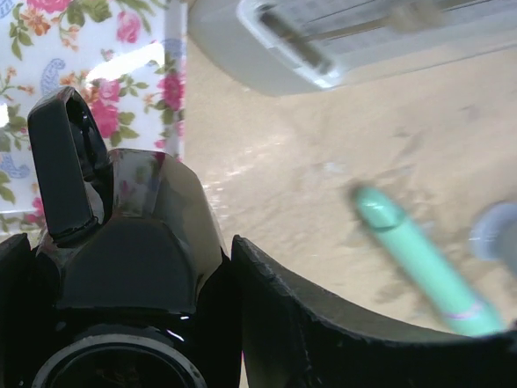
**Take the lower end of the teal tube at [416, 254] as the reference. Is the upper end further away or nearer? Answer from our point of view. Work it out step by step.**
Ends: upper [359, 188]; lower [487, 336]
Axis, lower to upper (right, down, forward): x=-0.61, y=-0.63, z=-0.49
Result: Nearer.

